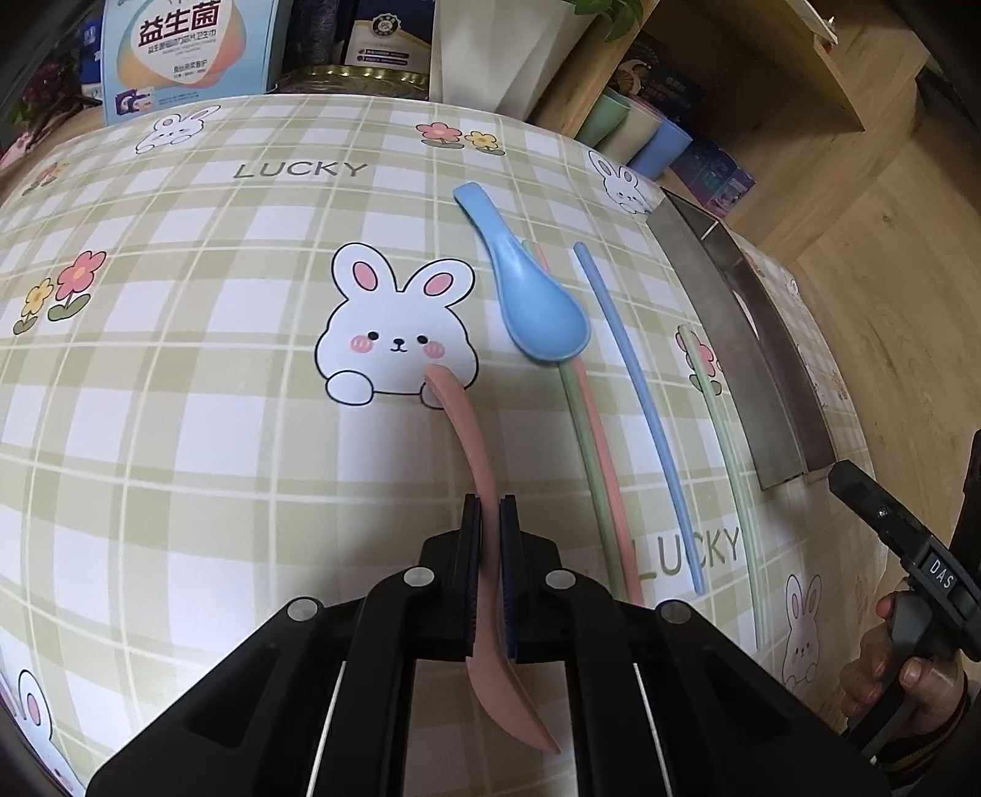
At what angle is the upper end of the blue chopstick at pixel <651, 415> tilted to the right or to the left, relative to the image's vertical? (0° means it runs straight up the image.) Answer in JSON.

{"direction": "left", "degrees": 19}

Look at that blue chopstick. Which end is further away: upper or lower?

the upper end

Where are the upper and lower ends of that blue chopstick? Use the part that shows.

<577, 242> and <701, 595>

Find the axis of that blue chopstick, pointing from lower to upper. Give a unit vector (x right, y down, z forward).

[-0.21, -0.90, 0.38]

